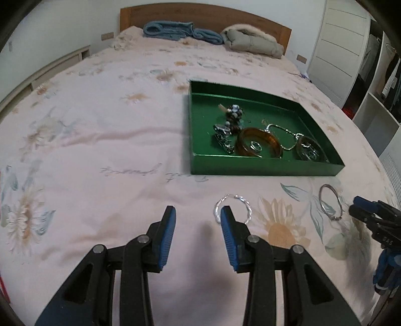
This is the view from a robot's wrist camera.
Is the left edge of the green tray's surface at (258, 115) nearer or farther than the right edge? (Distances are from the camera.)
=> Nearer.
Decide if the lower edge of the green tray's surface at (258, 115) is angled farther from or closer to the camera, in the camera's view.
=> Closer.
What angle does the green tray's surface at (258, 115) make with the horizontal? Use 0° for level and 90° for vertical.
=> 0°.
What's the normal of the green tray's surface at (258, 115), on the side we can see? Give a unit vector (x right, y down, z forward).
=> x=0.12, y=-0.64, z=-0.76
